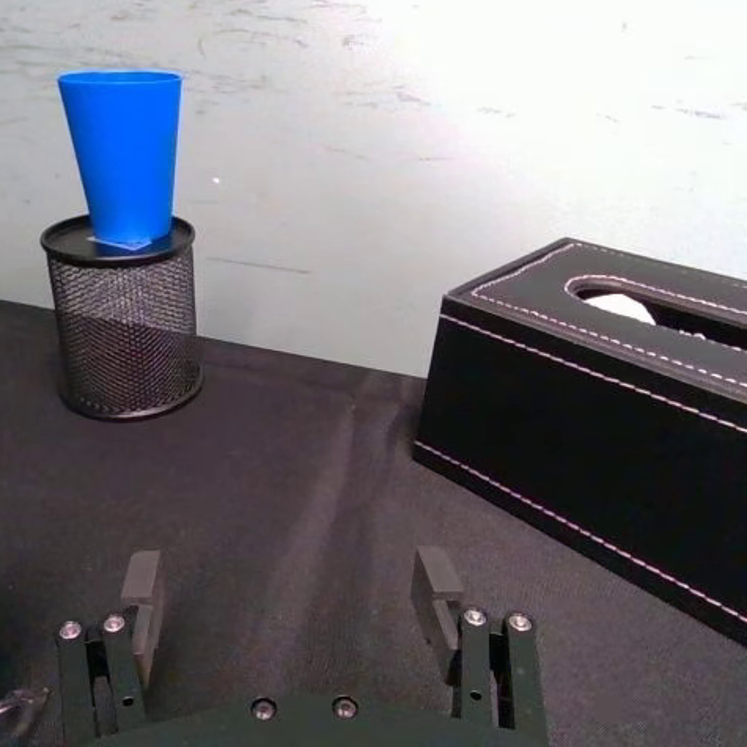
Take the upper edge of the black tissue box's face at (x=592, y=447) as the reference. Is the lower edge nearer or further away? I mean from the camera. Further away.
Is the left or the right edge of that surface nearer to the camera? Right.
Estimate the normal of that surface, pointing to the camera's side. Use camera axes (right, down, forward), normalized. x=-0.60, y=0.36, z=-0.71
